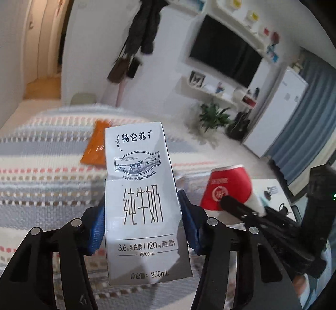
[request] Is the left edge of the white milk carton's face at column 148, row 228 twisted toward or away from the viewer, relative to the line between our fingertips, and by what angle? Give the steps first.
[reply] Normal (right, down, forward): [0.09, -0.55, -0.83]
Line between the fingertips: [0.99, 0.01, 0.16]
Result: away by 3 deg
